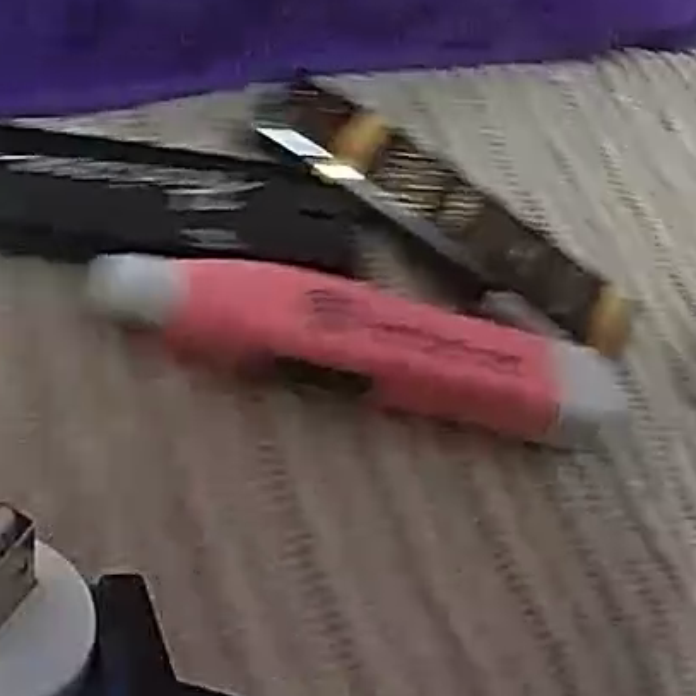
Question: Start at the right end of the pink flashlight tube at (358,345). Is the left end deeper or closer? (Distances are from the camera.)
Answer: closer

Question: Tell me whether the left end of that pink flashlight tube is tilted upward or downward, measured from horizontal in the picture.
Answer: up

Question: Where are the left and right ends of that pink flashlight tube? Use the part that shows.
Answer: (87,275) and (624,418)

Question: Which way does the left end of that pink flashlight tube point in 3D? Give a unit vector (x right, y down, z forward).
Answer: x=-0.92, y=-0.24, z=-0.32

